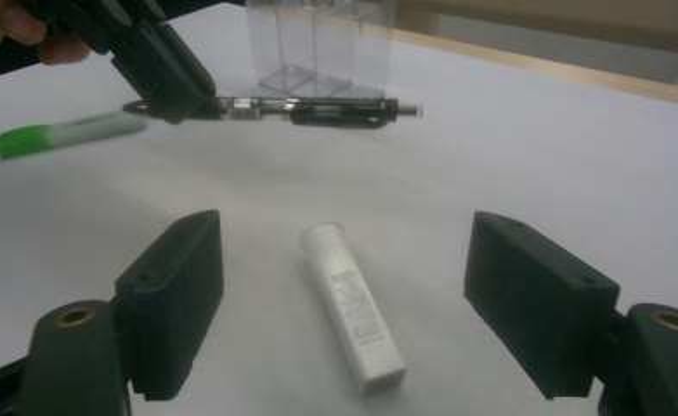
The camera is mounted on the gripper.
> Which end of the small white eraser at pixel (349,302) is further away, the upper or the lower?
The upper end
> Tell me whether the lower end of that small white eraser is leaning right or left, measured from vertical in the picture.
Right
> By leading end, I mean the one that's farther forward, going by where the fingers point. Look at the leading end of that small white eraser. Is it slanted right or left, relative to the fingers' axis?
Left
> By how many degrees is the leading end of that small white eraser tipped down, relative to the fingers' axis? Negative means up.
-26
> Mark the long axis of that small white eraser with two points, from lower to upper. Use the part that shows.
(388,388) and (314,225)
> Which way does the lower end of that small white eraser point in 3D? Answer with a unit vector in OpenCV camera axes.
x=0.36, y=0.66, z=-0.66
